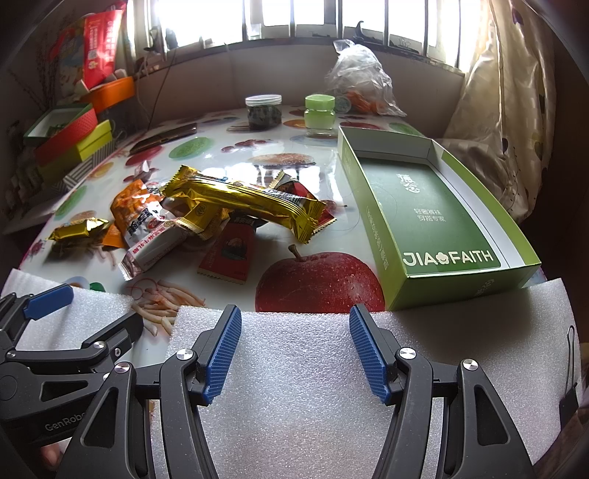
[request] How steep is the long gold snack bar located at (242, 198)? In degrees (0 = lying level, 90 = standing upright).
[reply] 9°
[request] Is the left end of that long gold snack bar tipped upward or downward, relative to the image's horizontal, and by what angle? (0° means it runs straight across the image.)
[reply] Up by 15°
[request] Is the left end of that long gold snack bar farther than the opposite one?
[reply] Yep
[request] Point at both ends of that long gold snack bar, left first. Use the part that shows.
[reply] (165, 178) and (320, 220)
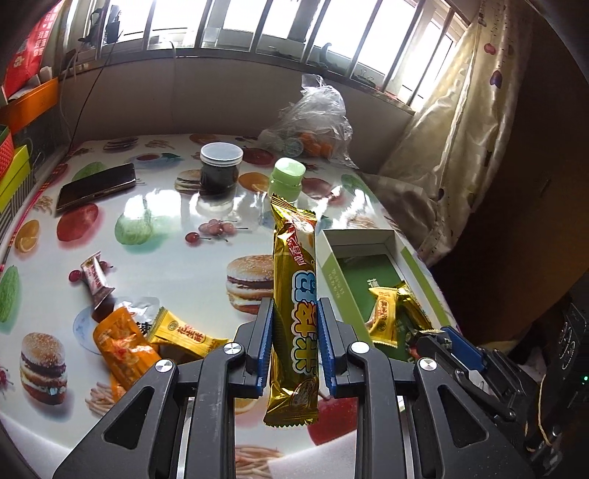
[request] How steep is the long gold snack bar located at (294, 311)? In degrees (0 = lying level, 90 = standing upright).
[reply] 13°
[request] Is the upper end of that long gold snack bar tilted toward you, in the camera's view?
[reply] Nope
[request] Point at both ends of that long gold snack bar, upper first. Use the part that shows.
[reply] (292, 194) and (297, 426)
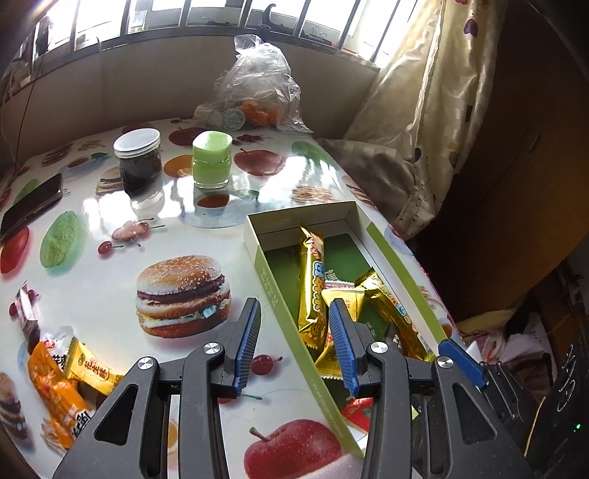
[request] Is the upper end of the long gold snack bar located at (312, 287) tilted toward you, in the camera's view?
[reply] Nope
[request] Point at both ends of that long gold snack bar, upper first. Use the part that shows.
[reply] (311, 224) and (311, 348)
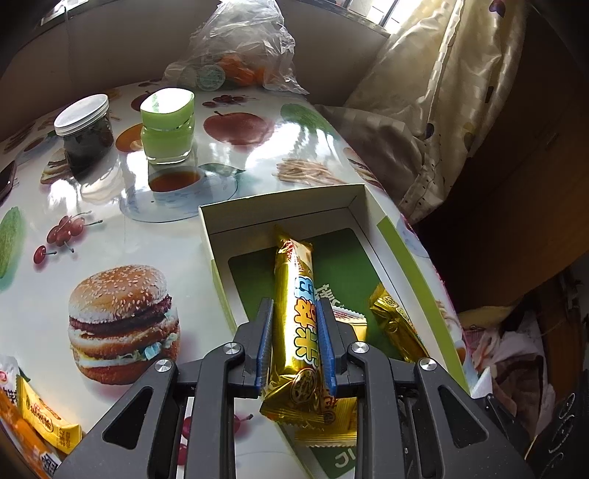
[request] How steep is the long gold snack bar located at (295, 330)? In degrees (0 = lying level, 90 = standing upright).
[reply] 16°
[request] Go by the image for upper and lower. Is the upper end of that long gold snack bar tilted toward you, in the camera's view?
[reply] Nope
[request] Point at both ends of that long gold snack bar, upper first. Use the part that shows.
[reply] (295, 231) and (294, 428)
